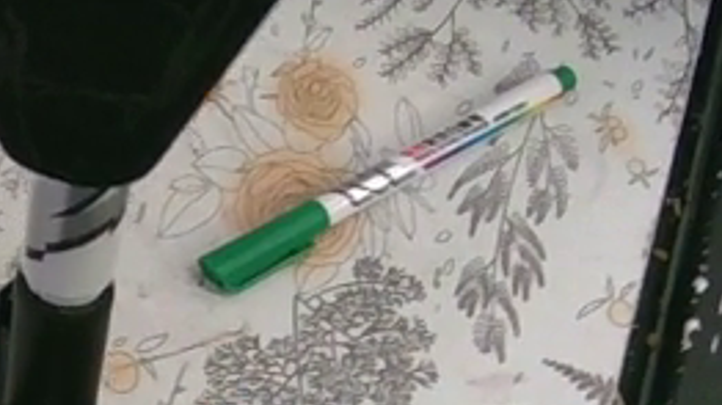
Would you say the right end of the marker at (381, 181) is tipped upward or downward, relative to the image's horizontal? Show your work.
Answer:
Ends: right (572, 71); left (207, 282)
Result: Up.
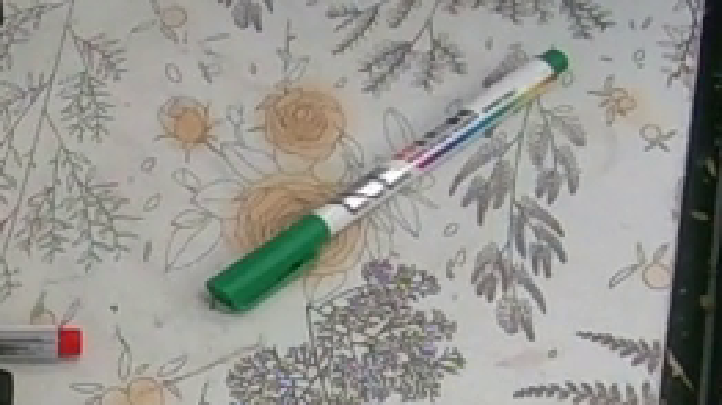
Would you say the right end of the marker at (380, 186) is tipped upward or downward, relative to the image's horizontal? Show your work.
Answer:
Ends: right (563, 53); left (217, 304)
Result: Up.
